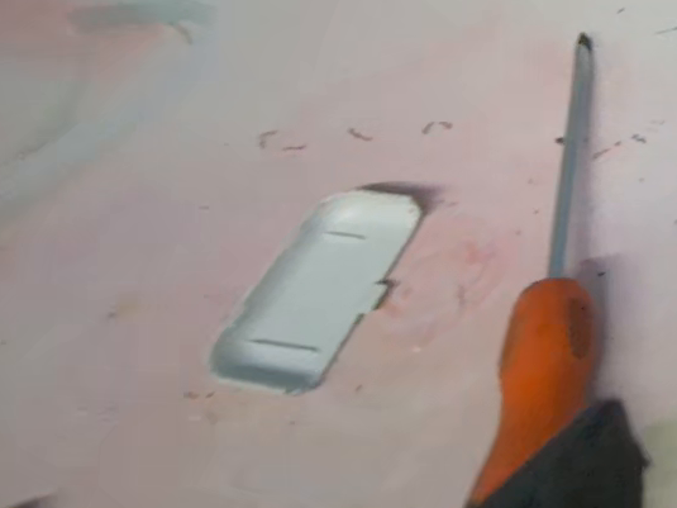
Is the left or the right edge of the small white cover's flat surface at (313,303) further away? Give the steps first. Normal (right, down, forward): x=-0.50, y=-0.46, z=-0.74
Result: Left
